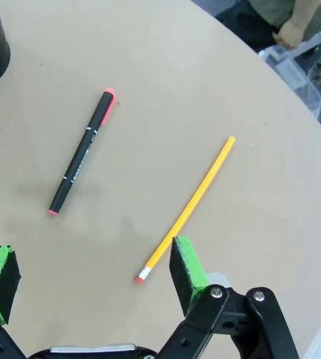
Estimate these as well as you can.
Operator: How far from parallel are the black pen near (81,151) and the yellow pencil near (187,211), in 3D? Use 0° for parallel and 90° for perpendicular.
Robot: 13°
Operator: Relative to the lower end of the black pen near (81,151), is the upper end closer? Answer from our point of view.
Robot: Nope
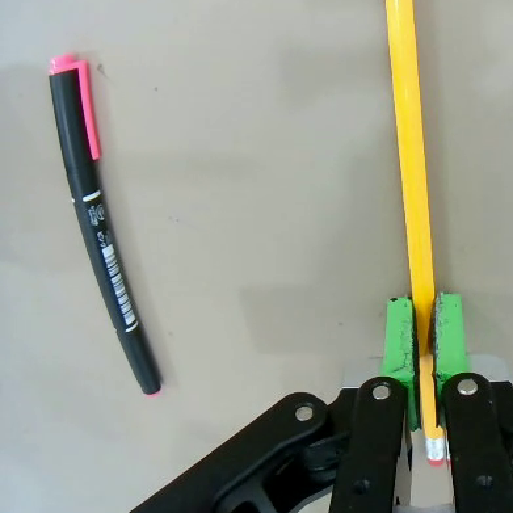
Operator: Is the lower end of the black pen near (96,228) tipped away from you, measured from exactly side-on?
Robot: Yep
